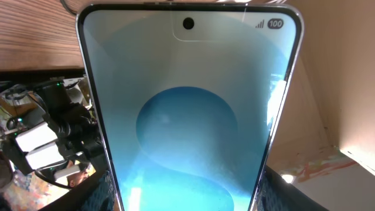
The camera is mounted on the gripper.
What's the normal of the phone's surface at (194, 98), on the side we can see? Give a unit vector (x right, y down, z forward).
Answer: (-0.03, 0.43, -0.90)
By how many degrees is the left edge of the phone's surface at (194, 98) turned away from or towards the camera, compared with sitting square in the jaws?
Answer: 1 degree away
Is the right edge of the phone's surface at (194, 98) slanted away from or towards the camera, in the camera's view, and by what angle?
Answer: 0 degrees
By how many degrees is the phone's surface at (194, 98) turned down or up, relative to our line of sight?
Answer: 23 degrees down
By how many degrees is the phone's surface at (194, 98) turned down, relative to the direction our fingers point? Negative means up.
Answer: 0
